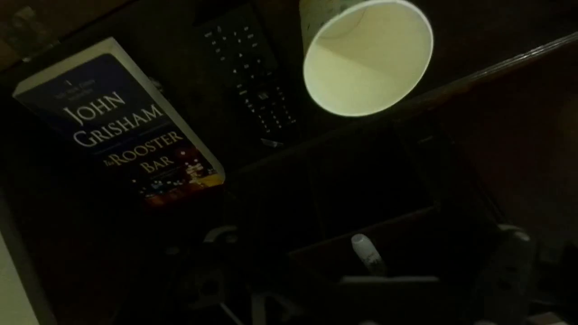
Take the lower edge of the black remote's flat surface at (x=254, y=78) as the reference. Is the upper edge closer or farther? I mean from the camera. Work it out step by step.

Normal (right, down, forward): (0.17, 0.74, -0.66)
Result: Closer.

